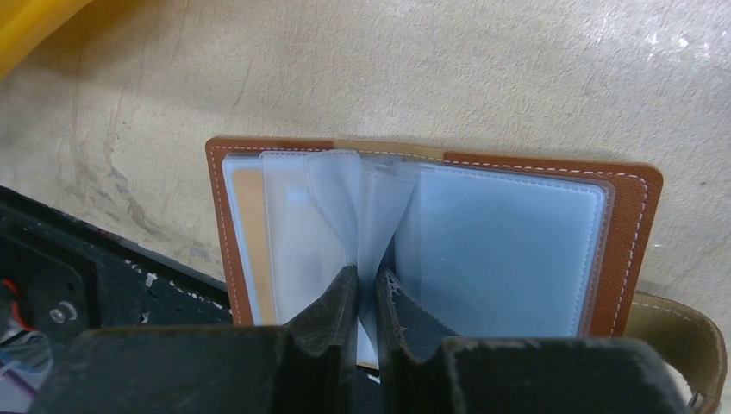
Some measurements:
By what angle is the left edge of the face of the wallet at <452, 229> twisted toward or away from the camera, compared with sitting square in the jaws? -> Away from the camera by 22 degrees
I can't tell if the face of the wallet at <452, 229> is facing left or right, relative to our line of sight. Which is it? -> Left
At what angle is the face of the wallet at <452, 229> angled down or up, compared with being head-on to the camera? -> Down by 22 degrees
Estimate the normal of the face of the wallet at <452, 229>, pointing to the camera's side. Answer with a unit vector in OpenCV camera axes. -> [-0.38, 0.31, -0.87]
